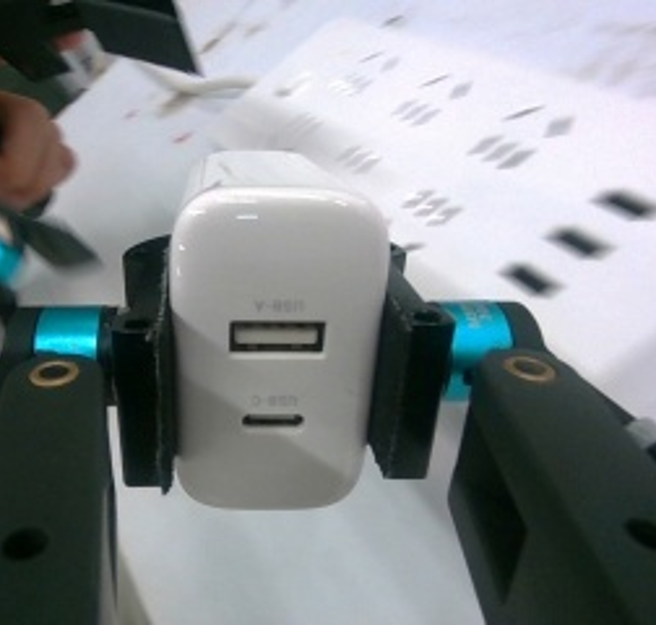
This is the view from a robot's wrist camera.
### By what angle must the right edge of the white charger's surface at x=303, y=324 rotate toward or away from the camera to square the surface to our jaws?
turn it away from the camera by 1 degree

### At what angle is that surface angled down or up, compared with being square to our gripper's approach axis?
down by 3 degrees

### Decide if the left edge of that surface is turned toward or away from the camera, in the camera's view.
toward

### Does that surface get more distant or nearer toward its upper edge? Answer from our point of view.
nearer

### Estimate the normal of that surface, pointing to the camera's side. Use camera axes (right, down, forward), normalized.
x=0.17, y=0.36, z=-0.92

